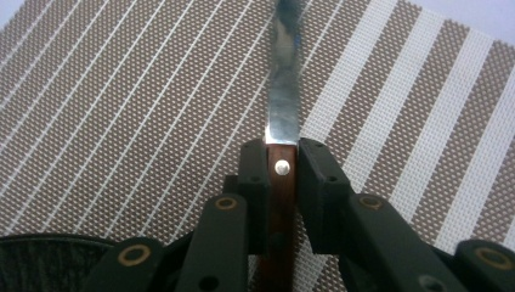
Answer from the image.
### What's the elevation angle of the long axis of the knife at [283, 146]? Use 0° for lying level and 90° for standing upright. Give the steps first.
Ends: lower [280, 291]; upper [286, 0]
Axis, upper to lower (right, down, forward): (-0.04, 0.98, -0.20)
Up: (-0.04, -0.18, -0.98)
Result: 1°

